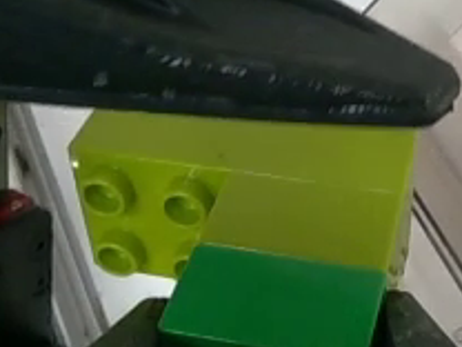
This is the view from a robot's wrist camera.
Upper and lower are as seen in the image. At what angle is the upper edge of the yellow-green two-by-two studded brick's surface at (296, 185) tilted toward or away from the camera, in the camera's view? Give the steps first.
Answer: Normal (right, down, forward): (-0.06, -0.76, -0.65)
Result: 49° away
